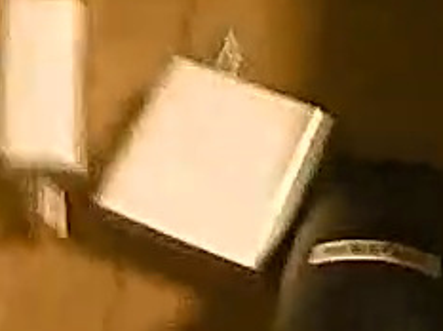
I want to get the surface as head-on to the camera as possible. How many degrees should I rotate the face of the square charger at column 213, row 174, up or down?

Turn it 21° down

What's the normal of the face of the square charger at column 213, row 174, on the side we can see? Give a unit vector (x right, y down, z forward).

(-0.05, -0.36, -0.93)

